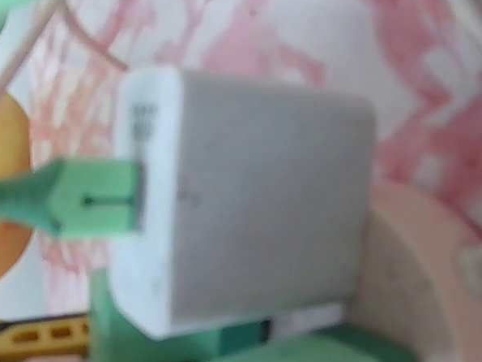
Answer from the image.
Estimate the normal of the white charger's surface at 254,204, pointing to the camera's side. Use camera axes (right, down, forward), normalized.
(0.48, 0.18, -0.86)
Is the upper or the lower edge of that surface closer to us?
upper
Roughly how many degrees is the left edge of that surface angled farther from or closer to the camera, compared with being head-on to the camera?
closer by 31 degrees
